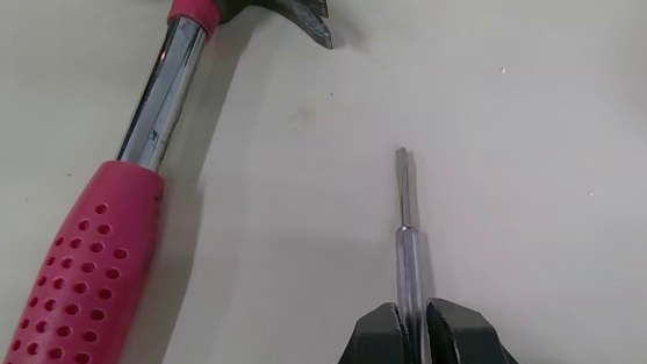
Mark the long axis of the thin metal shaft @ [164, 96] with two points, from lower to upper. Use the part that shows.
[136, 167] and [195, 22]
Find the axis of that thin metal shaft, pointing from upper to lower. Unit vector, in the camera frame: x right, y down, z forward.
x=-0.26, y=0.87, z=-0.42
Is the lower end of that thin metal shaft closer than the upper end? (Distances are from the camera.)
yep
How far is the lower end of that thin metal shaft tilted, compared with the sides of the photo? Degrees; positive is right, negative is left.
-22
